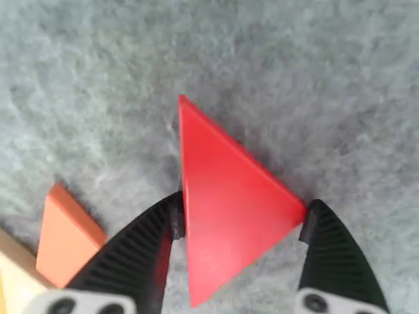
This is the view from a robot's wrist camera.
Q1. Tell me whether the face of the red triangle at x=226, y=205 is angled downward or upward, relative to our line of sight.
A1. downward

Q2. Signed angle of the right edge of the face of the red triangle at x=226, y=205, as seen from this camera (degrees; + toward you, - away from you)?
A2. -6

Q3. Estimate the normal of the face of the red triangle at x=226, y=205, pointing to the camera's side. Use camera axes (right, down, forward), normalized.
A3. [0.03, 0.47, -0.88]

